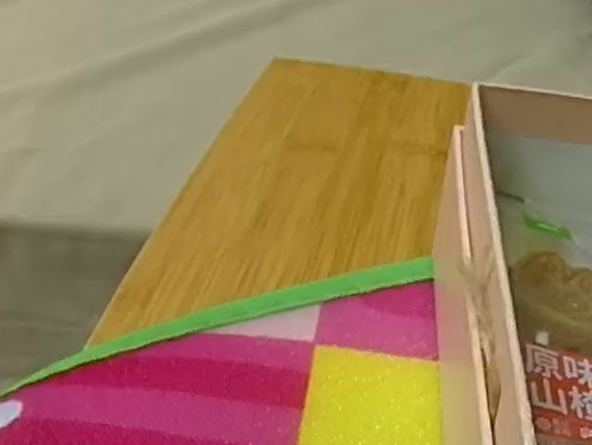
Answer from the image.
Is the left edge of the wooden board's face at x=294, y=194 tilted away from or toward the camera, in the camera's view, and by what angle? toward by 3°
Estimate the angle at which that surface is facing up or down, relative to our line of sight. up by 58°
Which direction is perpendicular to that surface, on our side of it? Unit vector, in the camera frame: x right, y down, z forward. (0.02, -0.83, -0.56)
